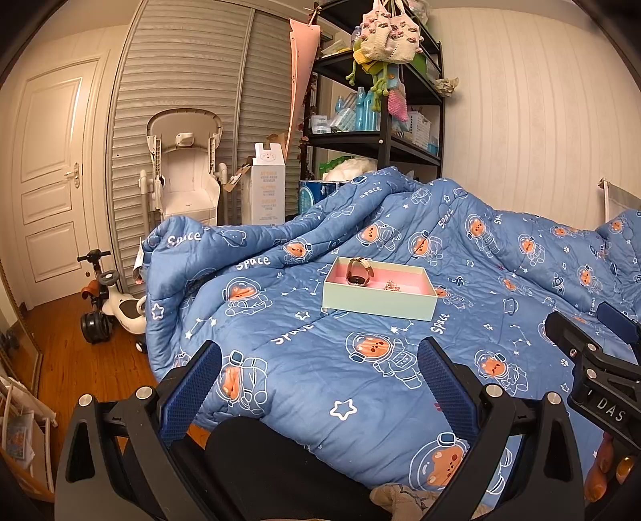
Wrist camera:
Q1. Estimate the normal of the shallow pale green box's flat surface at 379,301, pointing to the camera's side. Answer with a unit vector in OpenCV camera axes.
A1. [-0.21, 0.30, -0.93]

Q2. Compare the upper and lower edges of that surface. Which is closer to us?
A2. upper

